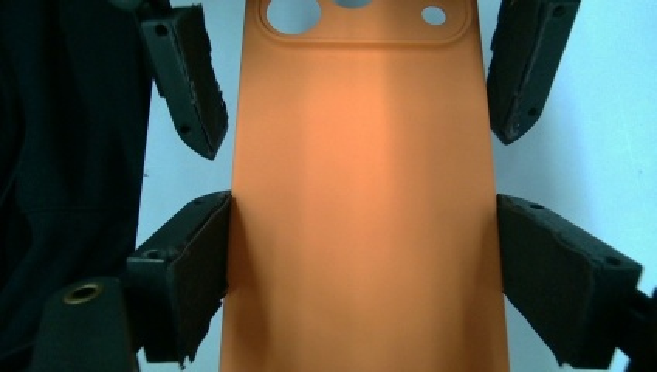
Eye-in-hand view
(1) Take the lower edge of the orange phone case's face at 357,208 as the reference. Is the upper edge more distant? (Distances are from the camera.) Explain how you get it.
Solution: Normal (right, down, forward): x=0.00, y=-0.21, z=-0.98
Result: yep
